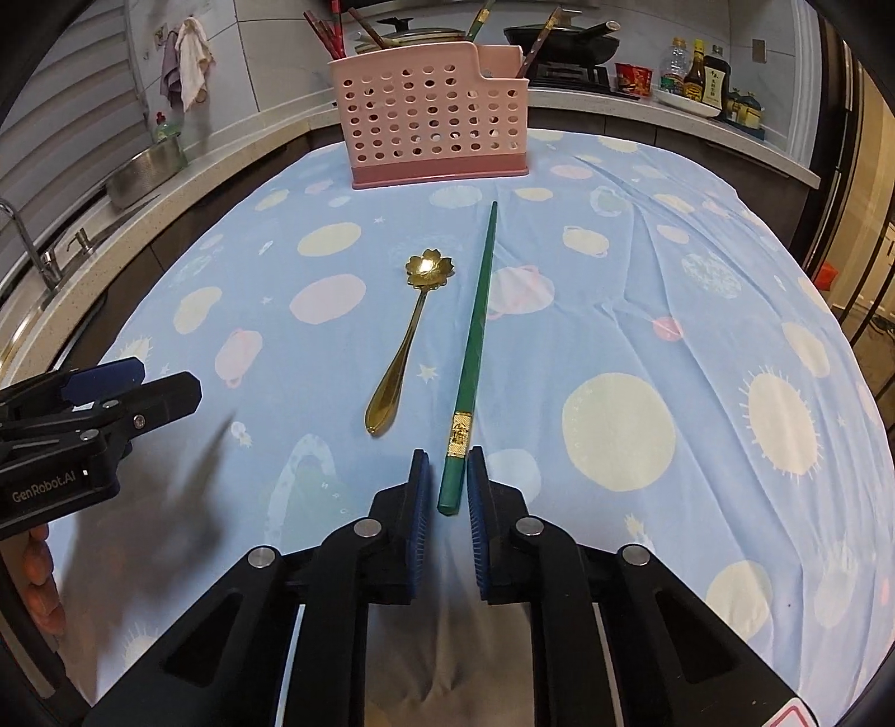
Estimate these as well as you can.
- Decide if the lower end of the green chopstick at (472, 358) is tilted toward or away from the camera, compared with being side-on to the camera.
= Toward.
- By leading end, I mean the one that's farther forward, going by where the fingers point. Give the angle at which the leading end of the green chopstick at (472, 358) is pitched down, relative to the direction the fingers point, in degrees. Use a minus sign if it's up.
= -38
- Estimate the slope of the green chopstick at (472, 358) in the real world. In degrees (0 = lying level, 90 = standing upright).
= 1°.
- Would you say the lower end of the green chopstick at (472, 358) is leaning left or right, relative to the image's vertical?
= Left.
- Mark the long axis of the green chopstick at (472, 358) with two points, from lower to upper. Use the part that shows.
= (446, 515) and (495, 201)
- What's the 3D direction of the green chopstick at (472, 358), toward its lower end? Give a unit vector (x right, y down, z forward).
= x=-0.16, y=0.76, z=-0.63
